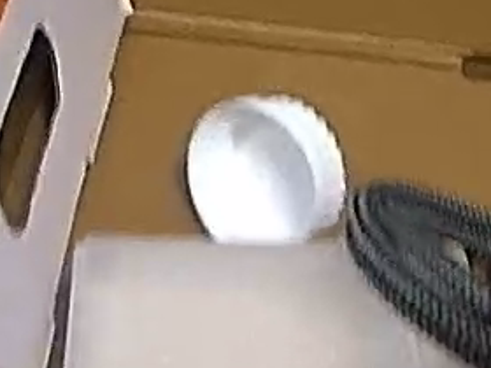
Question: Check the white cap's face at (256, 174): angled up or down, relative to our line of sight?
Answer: Down

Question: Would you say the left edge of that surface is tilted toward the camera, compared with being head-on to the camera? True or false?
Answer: False

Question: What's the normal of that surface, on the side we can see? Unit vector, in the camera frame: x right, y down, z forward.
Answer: [-0.57, 0.16, -0.81]

